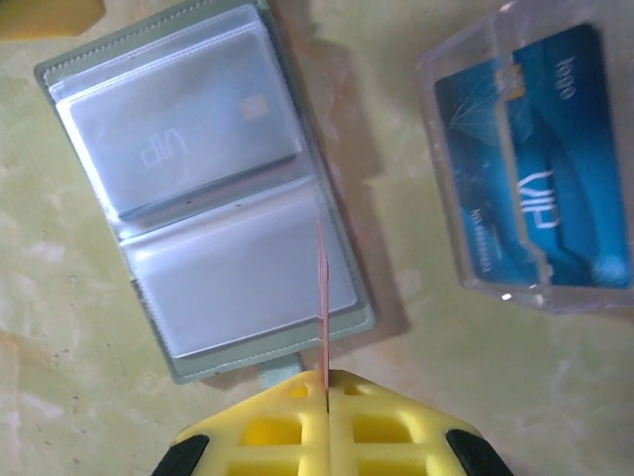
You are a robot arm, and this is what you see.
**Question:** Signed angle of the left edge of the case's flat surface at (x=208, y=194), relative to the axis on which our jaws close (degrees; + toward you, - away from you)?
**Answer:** -2

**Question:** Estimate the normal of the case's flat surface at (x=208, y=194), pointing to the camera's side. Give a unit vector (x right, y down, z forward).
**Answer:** (-0.05, 0.21, -0.98)

